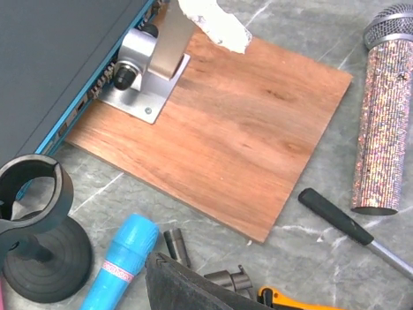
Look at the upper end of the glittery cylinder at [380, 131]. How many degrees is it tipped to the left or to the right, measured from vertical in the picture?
To the right by 2 degrees
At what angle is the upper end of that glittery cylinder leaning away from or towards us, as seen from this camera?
Away from us by 22 degrees
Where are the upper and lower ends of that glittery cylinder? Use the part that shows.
[383, 42] and [378, 215]
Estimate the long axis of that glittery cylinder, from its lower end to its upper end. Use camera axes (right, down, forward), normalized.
x=0.07, y=-0.94, z=0.33
